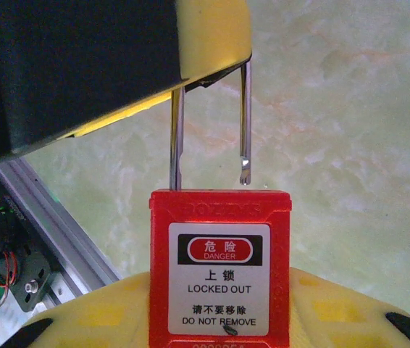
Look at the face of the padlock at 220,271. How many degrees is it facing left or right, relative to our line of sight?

0 degrees

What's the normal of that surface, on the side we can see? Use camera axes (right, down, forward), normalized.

[-0.05, -0.05, -1.00]

